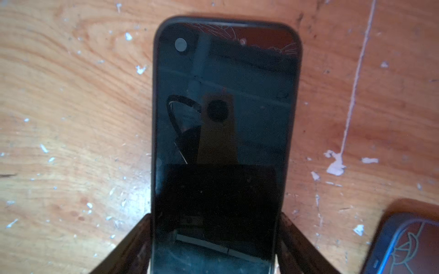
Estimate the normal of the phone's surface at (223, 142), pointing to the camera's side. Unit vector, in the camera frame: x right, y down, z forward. [0.04, 0.10, -0.99]
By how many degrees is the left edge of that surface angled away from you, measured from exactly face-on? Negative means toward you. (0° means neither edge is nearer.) -4
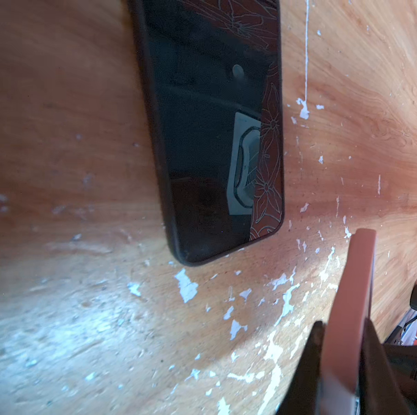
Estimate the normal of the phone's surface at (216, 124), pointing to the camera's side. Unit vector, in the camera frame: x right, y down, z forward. [0.41, 0.21, -0.89]
